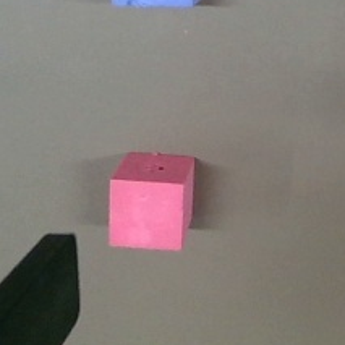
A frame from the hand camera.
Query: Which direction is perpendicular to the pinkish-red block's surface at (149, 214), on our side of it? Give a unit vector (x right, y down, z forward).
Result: (-0.18, 0.37, -0.91)
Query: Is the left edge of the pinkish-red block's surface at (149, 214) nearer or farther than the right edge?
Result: Farther.
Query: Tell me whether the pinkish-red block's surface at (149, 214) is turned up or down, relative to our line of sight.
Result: Down.
